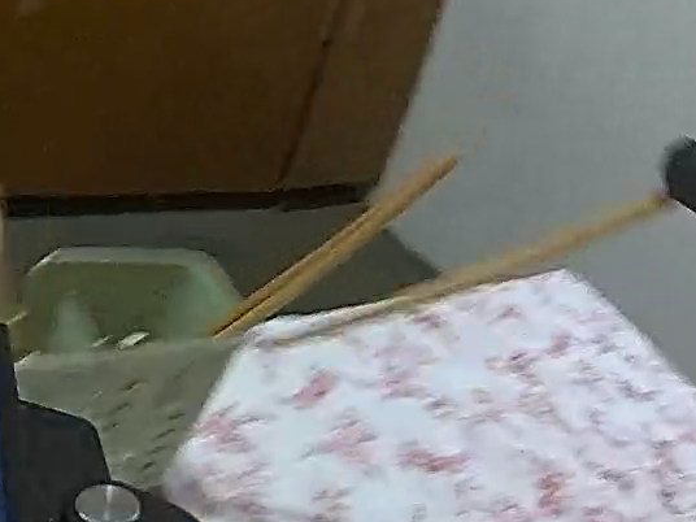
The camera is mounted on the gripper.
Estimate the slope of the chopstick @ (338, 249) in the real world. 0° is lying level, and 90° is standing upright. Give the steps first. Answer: Ends: right (456, 154); left (214, 338)
Axis, left to right (right, down, forward): [0.76, -0.53, -0.38]
Up: [0.38, -0.80, -0.46]
Result: 63 deg.
